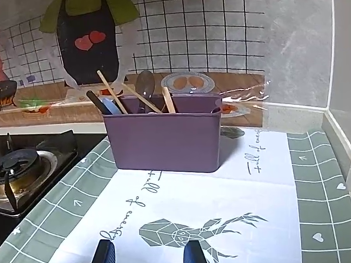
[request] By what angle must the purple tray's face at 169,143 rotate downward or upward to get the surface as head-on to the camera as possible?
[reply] Turn it 30 deg up.
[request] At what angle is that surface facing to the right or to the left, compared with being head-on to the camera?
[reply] 13 deg left.
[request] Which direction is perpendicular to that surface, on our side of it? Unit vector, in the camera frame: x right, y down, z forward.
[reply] [-0.17, 0.45, -0.88]
